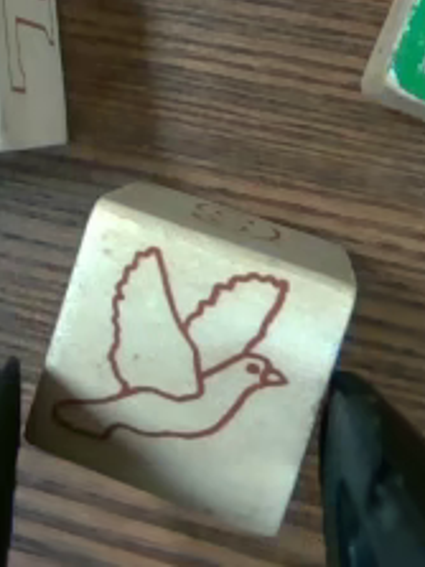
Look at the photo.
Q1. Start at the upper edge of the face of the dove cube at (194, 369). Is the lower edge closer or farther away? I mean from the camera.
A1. Farther away

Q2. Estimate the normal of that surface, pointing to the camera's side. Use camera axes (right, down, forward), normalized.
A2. [-0.08, 0.22, -0.97]

